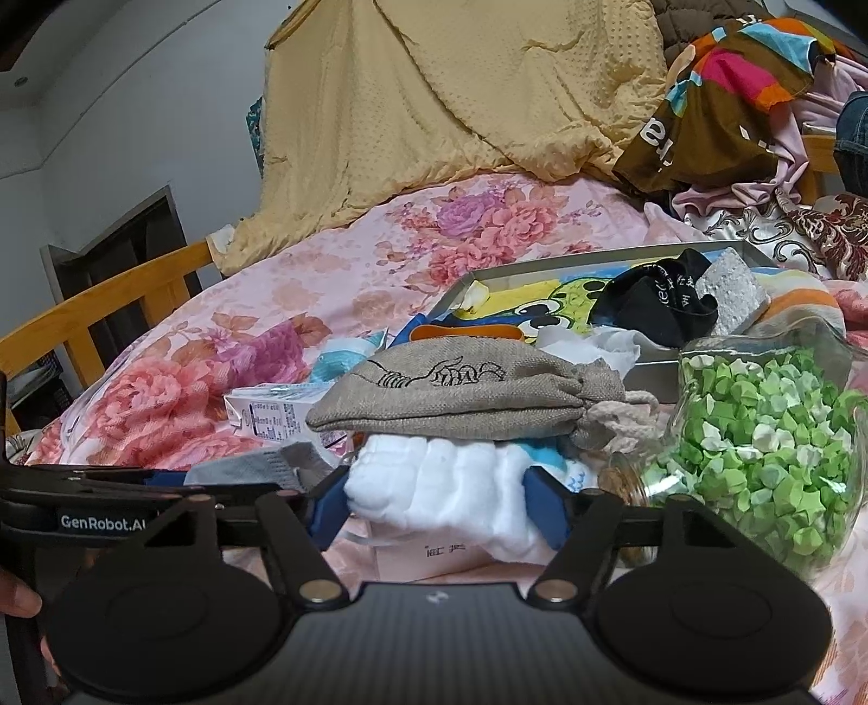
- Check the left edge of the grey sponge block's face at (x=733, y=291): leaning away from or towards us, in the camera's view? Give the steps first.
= Normal (right, down, forward): x=-0.87, y=-0.32, z=-0.38
Result: Away
